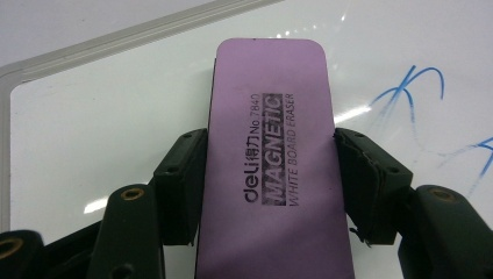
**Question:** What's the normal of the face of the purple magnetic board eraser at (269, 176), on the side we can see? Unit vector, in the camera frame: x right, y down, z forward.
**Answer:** [0.00, -0.36, -0.93]

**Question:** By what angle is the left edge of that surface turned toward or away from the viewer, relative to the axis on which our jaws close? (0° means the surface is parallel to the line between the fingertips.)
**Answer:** 0 degrees

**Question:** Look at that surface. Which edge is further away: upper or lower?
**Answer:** upper

